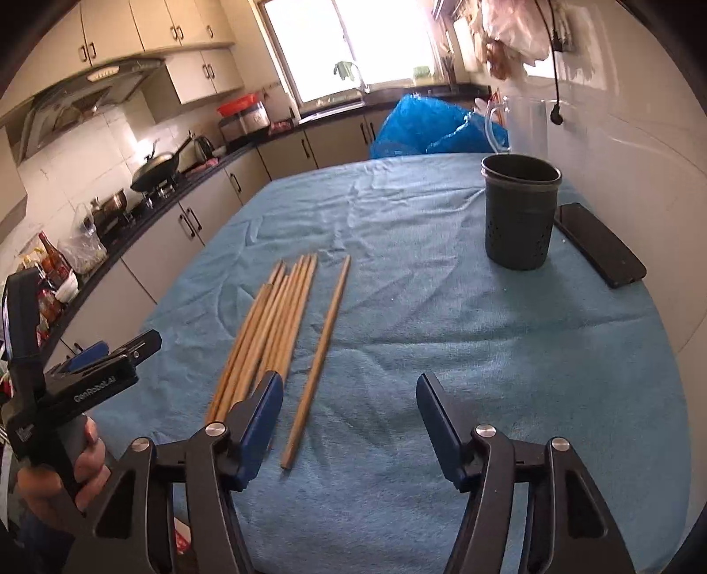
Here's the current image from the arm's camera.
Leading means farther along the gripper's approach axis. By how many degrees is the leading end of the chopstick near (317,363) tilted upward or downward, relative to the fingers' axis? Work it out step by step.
Ends: upper (350,255); lower (286,469)
Axis, lower to upper (right, down, forward): x=0.18, y=-0.68, z=0.71
Fingers: x=-0.02, y=-0.19, z=0.98
Result: 33° up

